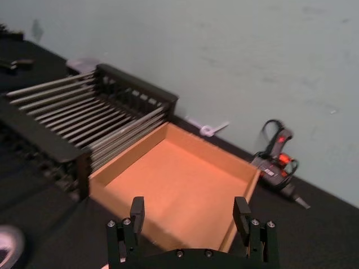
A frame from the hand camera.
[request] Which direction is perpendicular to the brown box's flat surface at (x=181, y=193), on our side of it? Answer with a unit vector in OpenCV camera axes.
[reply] x=0.20, y=-0.80, z=-0.56
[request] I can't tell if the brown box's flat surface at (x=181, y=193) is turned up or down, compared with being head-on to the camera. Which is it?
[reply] up
